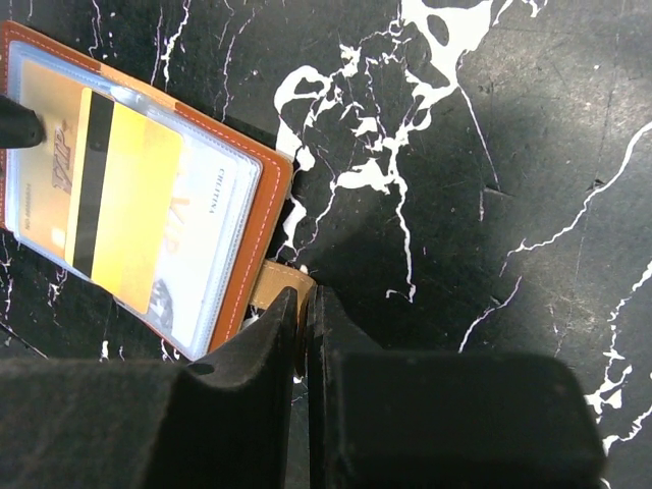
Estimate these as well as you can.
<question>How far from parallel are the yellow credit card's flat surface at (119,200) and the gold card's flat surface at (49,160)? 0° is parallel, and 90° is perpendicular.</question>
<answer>1 deg</answer>
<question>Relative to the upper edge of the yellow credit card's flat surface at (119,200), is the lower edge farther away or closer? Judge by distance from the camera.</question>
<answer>Farther away</answer>
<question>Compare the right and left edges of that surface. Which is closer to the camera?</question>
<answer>Right</answer>
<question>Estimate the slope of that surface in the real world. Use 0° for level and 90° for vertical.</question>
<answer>3 deg</answer>
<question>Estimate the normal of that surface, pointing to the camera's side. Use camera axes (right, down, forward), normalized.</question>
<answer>[-0.41, 0.24, -0.88]</answer>
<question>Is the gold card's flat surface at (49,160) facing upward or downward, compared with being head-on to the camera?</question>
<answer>Down</answer>
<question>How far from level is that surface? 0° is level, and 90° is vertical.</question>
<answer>3 deg</answer>
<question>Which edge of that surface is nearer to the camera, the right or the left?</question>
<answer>Right</answer>
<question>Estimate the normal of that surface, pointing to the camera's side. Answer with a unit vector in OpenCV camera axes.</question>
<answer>[-0.41, 0.25, -0.88]</answer>
